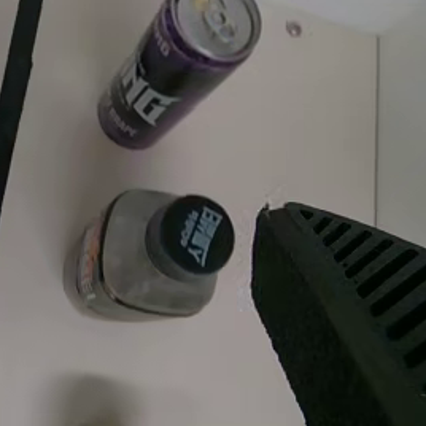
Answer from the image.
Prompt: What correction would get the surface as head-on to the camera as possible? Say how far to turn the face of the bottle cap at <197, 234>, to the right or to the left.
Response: Turn it left by 24°

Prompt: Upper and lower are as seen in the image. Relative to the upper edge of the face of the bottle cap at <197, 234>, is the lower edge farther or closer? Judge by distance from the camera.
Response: Closer

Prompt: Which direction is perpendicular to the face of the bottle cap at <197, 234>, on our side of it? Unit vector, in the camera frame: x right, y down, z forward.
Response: x=0.41, y=-0.24, z=-0.88

